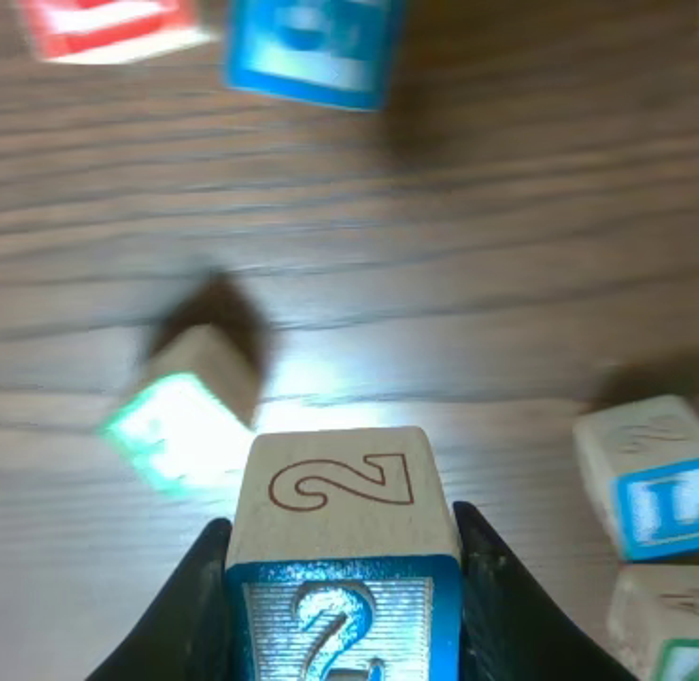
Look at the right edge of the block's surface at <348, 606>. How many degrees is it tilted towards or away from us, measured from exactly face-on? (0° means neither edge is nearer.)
Away from us by 3 deg
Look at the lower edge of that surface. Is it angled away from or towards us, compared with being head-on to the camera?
Away from us
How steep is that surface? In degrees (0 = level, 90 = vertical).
8 deg
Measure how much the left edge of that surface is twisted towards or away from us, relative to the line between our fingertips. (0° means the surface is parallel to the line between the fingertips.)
Towards us by 1 deg
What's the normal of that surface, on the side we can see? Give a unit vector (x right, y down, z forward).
x=0.05, y=0.30, z=-0.95
